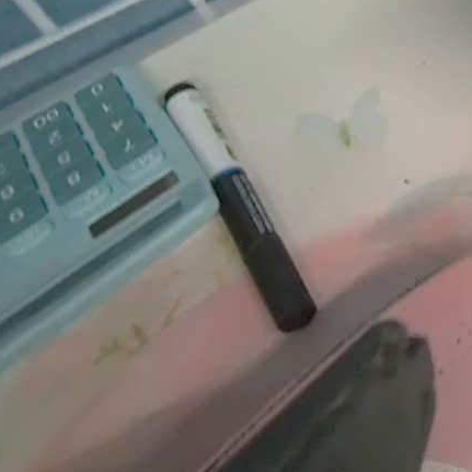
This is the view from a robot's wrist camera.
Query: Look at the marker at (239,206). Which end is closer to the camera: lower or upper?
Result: the lower end
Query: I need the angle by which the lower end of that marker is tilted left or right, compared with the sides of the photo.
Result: 27° right
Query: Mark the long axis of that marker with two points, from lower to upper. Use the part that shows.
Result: (300,328) and (178,83)
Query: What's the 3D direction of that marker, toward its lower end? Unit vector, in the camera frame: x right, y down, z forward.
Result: (0.40, 0.75, -0.53)
